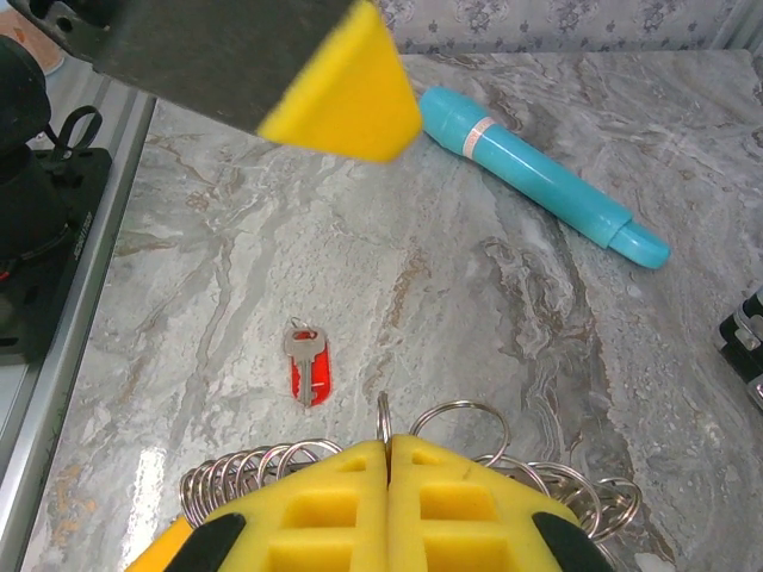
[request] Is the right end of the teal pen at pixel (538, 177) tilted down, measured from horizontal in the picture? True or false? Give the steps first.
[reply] Ends: right (664, 262); left (421, 98)
Result: true
